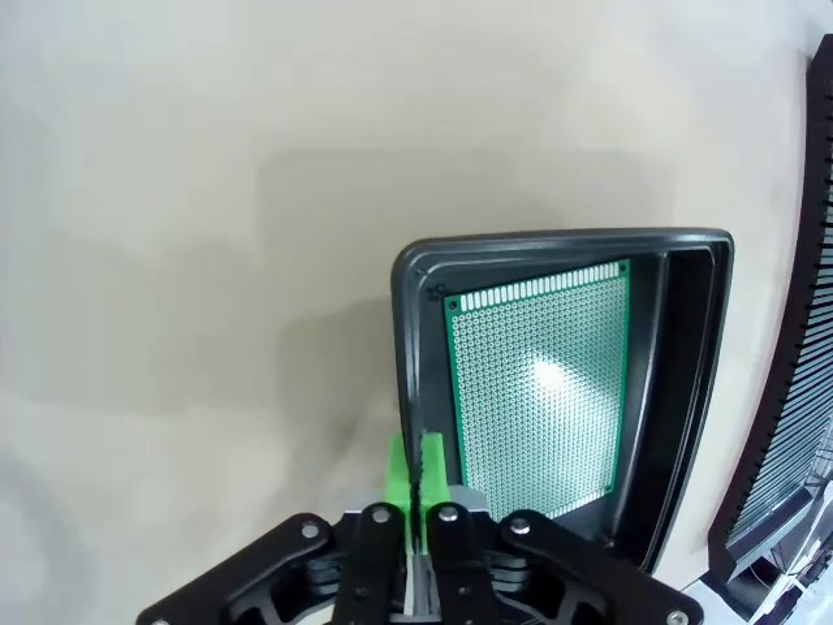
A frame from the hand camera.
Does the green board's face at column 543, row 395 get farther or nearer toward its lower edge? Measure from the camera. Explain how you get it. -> Normal (right, down, forward): x=0.28, y=0.28, z=-0.92
Result: farther
